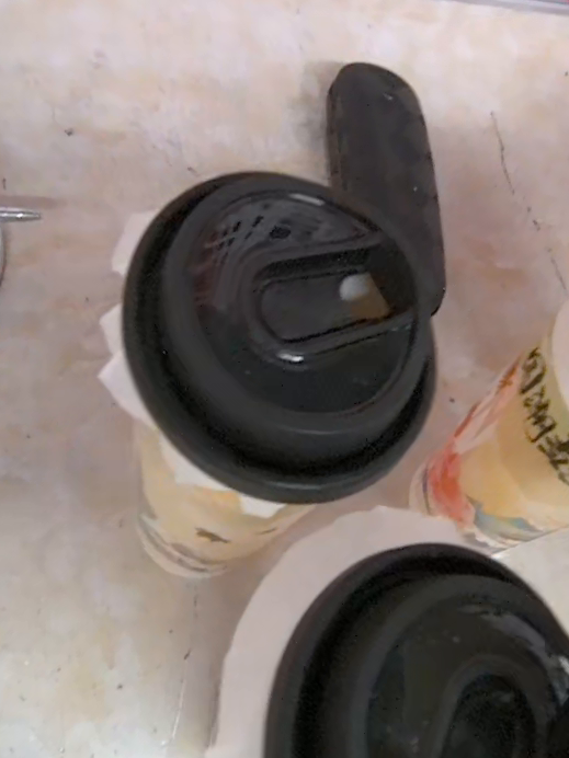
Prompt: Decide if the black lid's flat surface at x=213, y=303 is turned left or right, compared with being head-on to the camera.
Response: right

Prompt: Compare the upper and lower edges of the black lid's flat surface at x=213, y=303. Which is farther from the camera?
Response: upper

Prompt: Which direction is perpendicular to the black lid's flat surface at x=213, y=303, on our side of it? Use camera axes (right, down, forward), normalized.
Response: [0.27, -0.37, -0.89]

